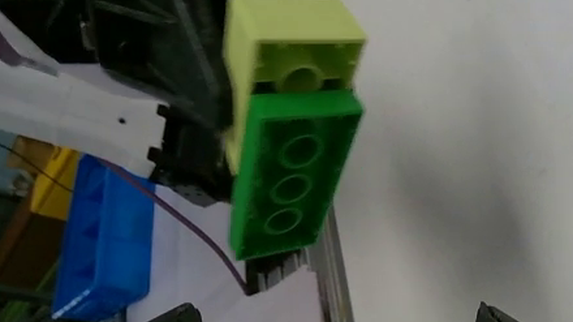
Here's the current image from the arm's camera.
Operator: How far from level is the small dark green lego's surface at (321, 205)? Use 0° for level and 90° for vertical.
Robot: 85°
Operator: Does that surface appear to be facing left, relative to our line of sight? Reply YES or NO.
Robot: NO
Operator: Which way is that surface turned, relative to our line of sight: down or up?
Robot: down
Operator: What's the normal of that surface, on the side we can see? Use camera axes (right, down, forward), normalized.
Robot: x=0.24, y=0.67, z=-0.70
